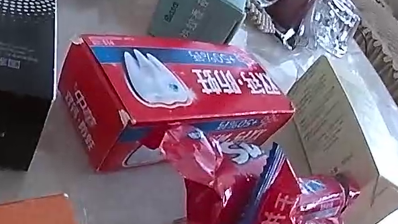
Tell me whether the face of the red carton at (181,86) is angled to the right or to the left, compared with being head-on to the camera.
To the right.
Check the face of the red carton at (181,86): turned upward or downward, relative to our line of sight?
Upward.
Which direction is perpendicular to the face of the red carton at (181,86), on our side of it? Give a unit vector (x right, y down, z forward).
(0.51, -0.64, -0.57)
